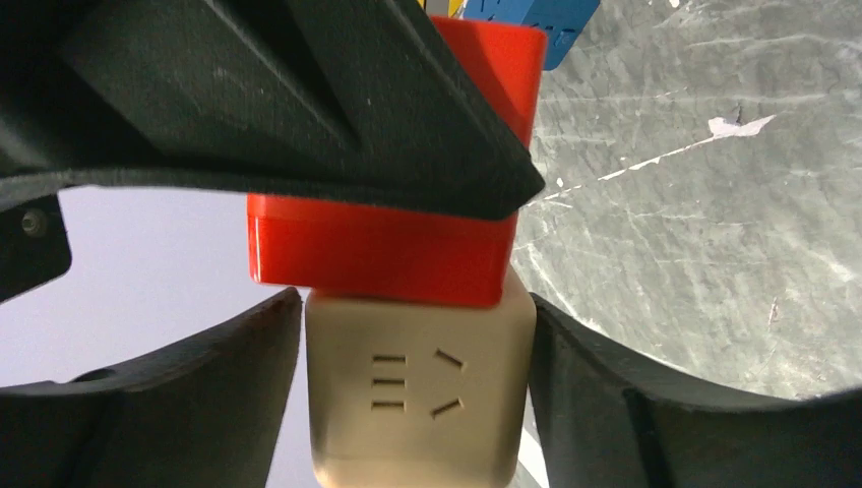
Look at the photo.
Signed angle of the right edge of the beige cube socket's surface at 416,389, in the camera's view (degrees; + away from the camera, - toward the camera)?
1
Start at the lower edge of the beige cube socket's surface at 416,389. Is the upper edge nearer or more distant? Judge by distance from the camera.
Nearer.
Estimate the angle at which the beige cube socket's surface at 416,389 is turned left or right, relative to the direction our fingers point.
Right by 3 degrees.
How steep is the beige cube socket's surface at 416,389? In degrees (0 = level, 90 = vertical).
61 degrees.
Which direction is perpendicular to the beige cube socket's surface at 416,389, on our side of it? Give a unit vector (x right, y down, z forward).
x=0.04, y=0.25, z=-0.97
